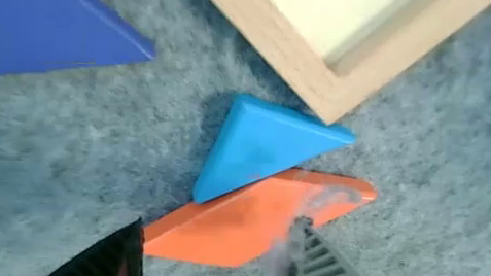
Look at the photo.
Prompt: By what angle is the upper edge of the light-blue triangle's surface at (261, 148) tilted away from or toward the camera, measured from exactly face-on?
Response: 30° toward

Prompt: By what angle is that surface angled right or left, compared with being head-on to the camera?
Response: 14° right

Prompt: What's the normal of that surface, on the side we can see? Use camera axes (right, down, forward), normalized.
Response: (0.19, 0.47, -0.86)

